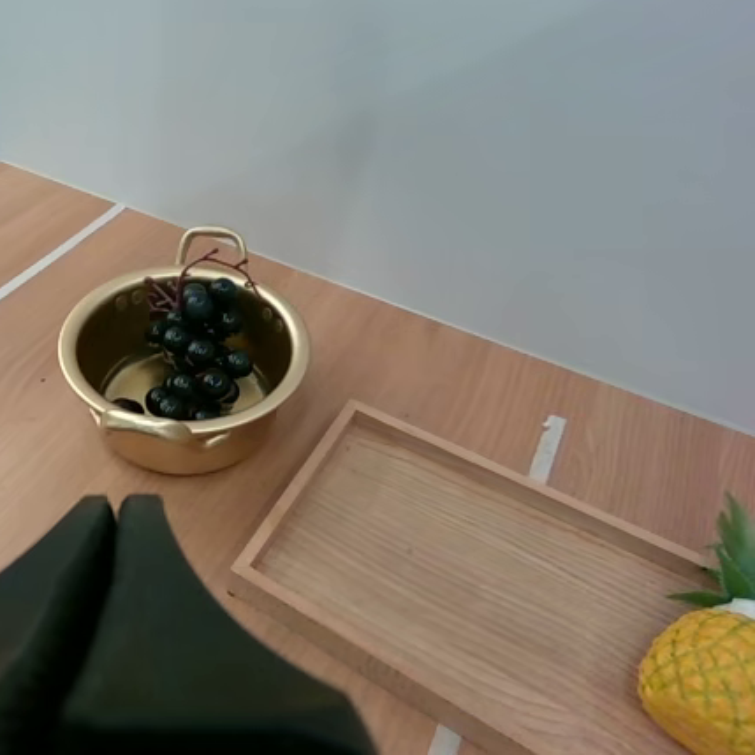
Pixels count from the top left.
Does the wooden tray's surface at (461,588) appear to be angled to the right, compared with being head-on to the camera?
Yes

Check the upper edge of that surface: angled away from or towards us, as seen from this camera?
Away

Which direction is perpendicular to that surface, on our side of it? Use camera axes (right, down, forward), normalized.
(0.18, -0.71, -0.68)

